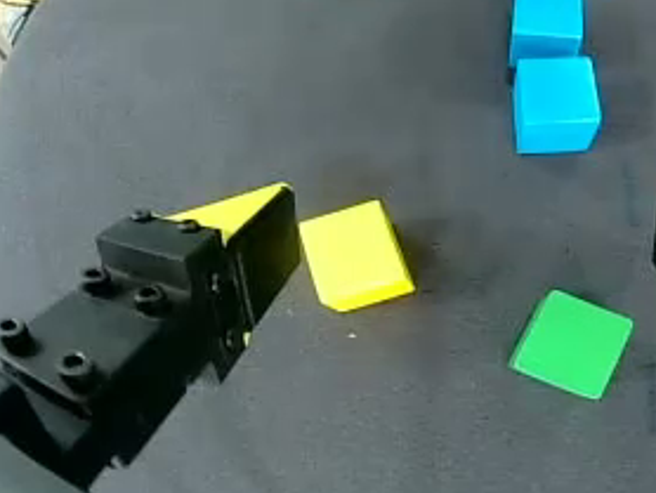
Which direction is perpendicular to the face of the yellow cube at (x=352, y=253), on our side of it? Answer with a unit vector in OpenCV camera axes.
x=-0.25, y=-0.24, z=-0.94
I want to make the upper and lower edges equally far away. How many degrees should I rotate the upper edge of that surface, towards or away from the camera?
Turn it 13° towards the camera
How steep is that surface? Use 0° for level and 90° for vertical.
1°
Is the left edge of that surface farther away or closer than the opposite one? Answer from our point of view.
Farther away
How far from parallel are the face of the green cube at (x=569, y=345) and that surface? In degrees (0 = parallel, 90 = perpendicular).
1°
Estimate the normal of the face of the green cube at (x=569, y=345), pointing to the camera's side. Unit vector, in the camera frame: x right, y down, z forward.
x=-0.26, y=-0.24, z=-0.94
